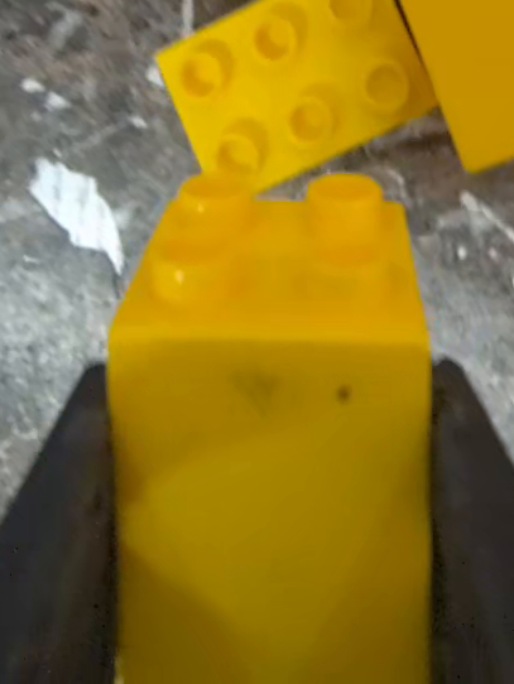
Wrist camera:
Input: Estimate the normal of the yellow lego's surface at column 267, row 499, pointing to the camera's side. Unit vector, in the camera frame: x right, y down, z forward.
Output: x=-0.07, y=0.41, z=-0.91
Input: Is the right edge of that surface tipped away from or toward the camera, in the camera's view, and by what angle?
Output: toward by 4°
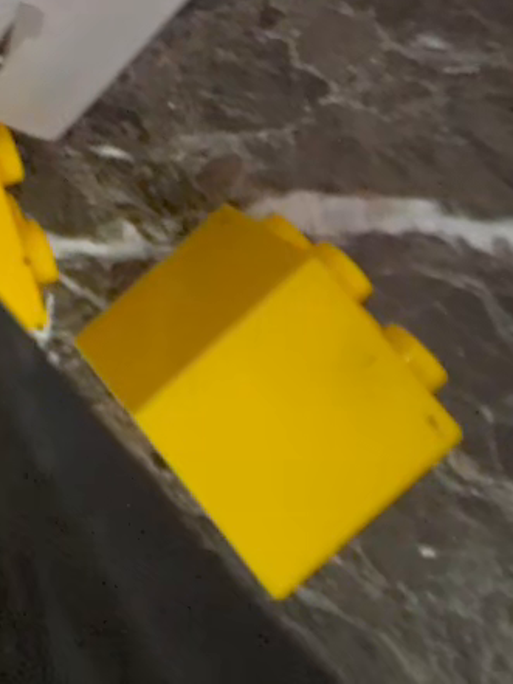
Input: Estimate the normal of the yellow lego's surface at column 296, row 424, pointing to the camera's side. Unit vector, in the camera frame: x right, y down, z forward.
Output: x=0.38, y=0.29, z=-0.88
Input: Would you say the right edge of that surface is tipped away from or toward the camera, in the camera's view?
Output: away
